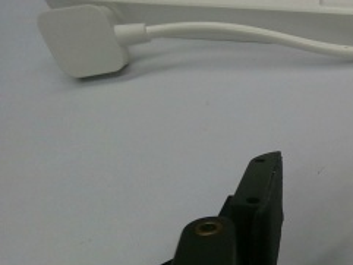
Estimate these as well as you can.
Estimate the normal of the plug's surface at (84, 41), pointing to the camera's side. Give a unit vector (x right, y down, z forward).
(-0.15, 0.39, -0.91)
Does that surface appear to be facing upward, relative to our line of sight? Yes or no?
no
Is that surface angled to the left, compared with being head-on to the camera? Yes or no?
yes
